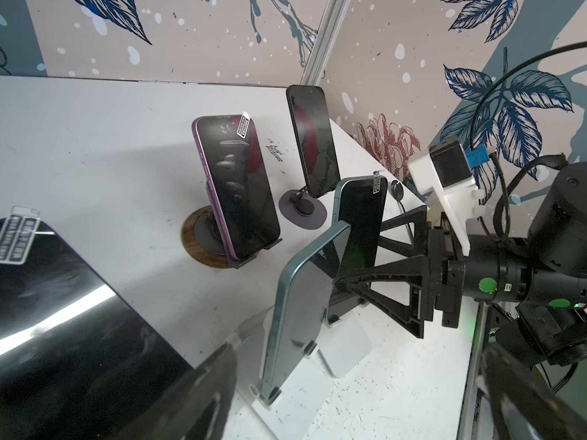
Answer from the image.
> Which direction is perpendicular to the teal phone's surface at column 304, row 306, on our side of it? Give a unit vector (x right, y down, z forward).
x=0.73, y=0.48, z=-0.48
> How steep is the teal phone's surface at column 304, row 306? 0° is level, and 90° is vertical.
76°
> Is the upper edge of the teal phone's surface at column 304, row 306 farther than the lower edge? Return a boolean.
False
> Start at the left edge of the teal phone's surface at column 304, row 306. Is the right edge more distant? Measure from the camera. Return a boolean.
True
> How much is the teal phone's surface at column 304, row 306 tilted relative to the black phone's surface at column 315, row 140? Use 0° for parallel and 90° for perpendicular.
32°
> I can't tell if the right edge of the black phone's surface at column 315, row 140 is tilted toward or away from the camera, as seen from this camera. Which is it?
Away
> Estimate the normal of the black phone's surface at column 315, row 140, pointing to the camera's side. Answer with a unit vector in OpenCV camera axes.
x=0.63, y=0.04, z=-0.78
